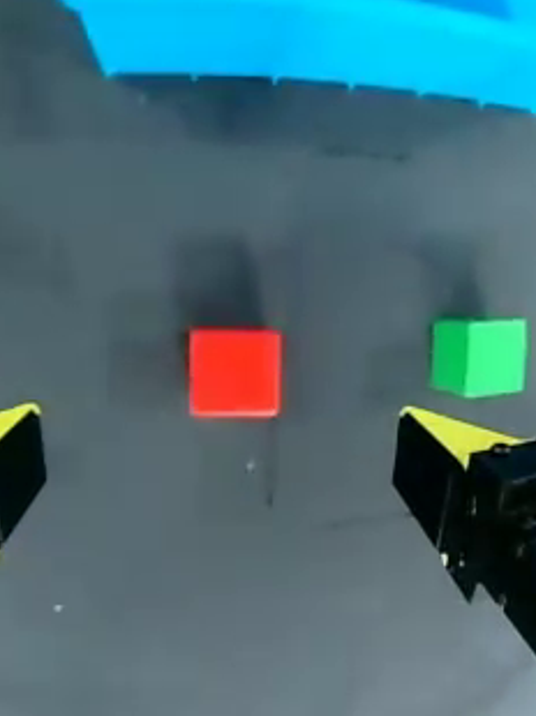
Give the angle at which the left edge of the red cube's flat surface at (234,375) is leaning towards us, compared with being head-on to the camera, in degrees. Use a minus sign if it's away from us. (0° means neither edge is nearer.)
4
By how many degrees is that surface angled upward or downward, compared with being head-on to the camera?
9° downward
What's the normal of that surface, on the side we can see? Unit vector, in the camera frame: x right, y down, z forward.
[0.14, 0.13, -0.98]
